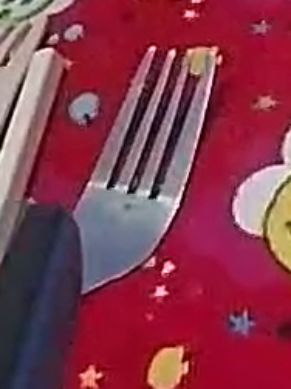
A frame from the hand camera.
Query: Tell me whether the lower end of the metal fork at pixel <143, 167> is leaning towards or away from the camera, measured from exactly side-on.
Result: Towards
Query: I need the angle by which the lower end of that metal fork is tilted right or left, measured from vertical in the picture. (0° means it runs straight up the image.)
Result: Left by 20°
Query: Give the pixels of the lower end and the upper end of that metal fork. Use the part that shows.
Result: <96, 296> and <190, 38>
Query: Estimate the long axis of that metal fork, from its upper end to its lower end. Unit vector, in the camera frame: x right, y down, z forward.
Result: [-0.31, 0.85, -0.44]
